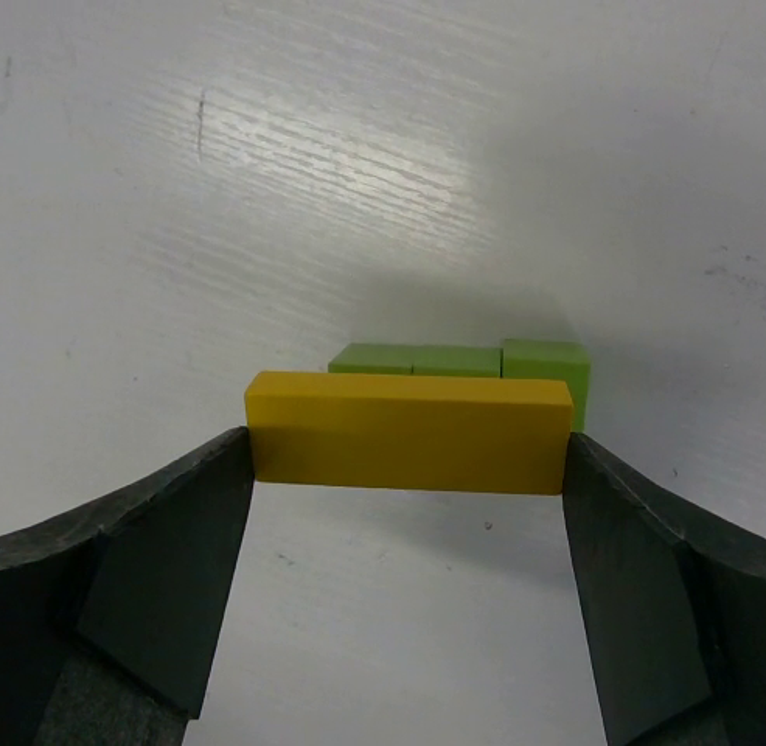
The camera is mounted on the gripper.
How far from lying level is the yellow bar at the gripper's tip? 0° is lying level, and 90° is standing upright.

2 deg.

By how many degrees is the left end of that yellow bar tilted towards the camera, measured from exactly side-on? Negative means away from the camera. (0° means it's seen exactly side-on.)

-7

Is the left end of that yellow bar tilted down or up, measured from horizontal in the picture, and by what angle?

2 deg up.

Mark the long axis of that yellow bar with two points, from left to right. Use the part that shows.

column 243, row 430 and column 571, row 439

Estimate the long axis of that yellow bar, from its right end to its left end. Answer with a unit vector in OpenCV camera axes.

[-0.99, -0.02, 0.16]

